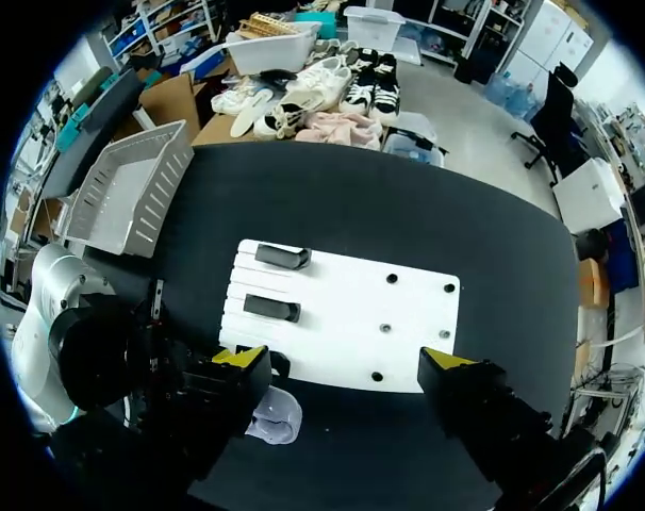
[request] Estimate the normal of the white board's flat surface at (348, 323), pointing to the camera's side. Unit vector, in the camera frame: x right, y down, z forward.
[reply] [-0.04, -0.28, -0.96]
